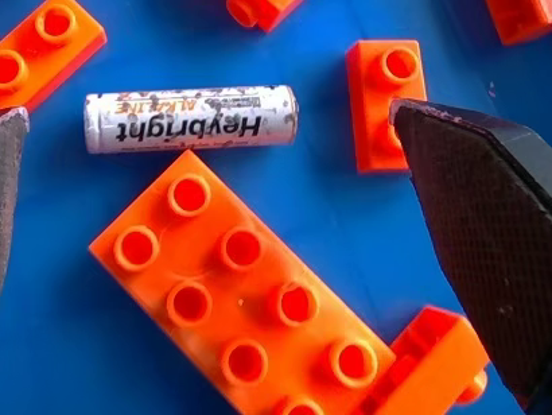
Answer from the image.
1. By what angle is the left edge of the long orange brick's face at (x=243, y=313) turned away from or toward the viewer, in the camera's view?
toward the viewer by 10°
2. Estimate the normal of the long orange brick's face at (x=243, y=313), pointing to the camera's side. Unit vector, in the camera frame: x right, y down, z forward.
[0.24, -0.06, -0.97]
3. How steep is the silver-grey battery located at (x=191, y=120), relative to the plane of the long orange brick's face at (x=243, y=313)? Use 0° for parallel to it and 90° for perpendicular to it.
1°
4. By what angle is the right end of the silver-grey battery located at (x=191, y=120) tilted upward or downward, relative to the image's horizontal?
upward by 3°
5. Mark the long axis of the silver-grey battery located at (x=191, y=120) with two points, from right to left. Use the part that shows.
(x=298, y=114) and (x=84, y=125)
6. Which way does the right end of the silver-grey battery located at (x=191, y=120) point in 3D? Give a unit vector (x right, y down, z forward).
[0.96, -0.08, 0.26]
